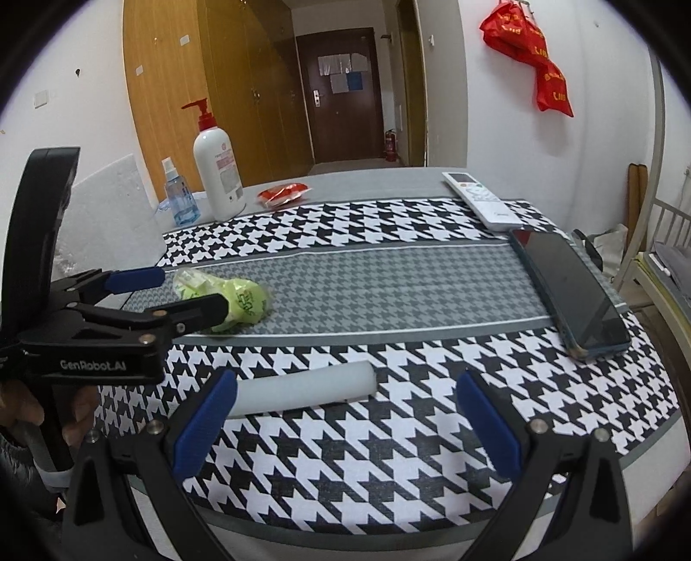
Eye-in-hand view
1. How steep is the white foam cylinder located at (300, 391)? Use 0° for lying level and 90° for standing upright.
1 degree
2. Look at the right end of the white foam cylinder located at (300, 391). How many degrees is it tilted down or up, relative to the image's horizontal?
Up by 10 degrees
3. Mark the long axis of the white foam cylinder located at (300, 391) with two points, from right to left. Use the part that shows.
(375, 375) and (224, 401)
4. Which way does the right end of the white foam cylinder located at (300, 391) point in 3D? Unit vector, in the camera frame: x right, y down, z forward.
[0.98, -0.21, 0.05]
